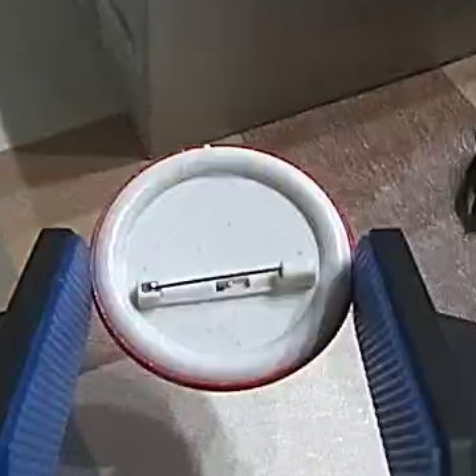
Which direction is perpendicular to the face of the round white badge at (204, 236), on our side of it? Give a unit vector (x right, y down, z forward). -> (0.07, -0.35, -0.93)
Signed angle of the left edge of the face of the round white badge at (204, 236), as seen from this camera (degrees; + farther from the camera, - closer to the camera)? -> -2
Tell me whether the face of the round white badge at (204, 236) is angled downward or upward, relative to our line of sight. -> upward
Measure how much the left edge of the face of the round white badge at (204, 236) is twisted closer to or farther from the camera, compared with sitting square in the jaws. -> closer to the camera by 2°
